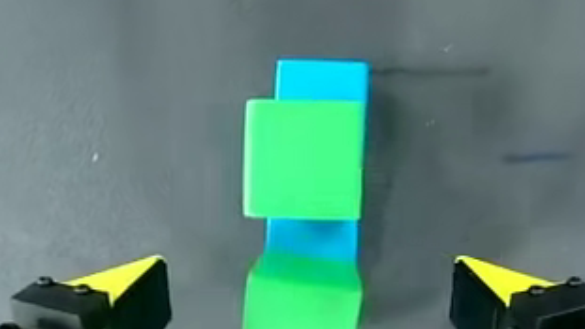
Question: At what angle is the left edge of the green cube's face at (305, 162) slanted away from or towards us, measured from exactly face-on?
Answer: 5 degrees away.

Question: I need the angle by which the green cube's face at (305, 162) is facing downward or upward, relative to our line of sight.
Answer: 2 degrees down.

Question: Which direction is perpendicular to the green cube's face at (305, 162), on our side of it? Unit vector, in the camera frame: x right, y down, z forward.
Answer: x=-0.11, y=0.04, z=-0.99

